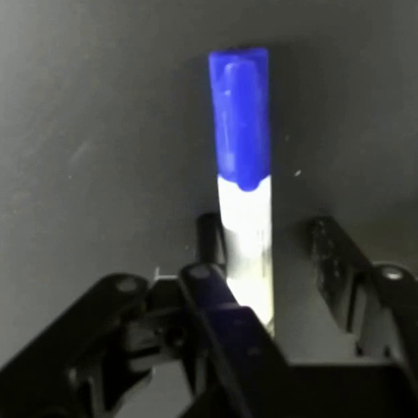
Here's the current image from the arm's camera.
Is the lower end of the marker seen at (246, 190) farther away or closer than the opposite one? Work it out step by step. Ends: lower (256, 331); upper (235, 49)
Axis, upper to lower (right, down, forward): [0.10, 0.87, 0.48]
Result: farther away
